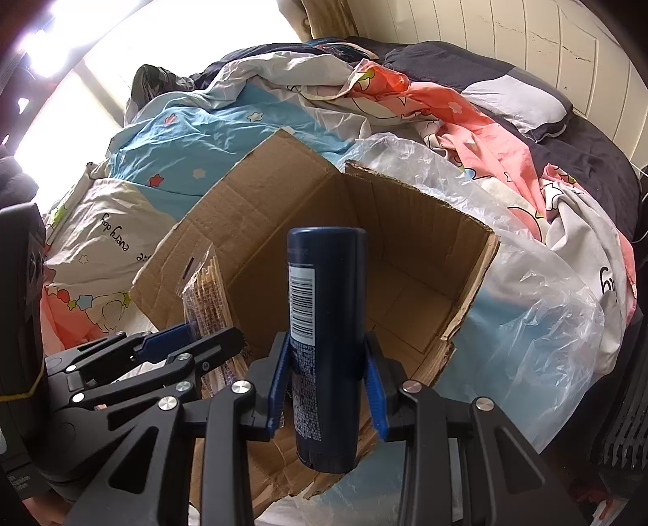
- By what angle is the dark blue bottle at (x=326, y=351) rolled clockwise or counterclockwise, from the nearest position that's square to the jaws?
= 0 deg.
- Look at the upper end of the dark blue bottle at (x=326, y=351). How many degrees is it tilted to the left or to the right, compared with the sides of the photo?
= 0 deg.
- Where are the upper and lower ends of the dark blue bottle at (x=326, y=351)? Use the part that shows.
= (x=326, y=227) and (x=324, y=473)
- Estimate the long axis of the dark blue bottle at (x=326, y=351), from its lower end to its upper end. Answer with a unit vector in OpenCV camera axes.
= x=0.01, y=-1.00, z=0.01
